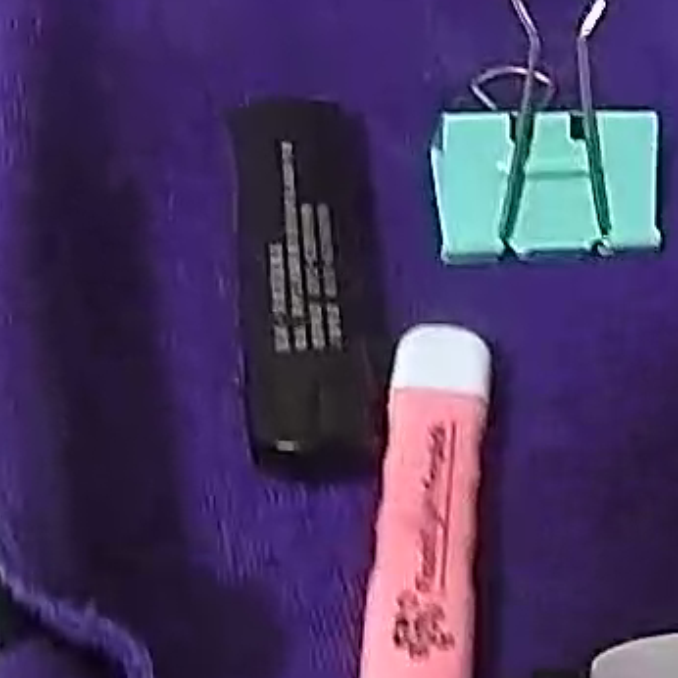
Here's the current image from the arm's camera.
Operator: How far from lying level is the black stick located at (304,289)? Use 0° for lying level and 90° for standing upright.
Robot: 1°.
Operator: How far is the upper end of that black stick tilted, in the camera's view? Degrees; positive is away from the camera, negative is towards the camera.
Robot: 40
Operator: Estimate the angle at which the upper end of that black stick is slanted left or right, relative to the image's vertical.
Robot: Left by 5°.
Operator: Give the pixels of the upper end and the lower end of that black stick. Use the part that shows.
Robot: (292,98) and (323,479)
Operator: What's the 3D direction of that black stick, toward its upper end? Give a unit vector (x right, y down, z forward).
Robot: (-0.09, -0.80, 0.59)
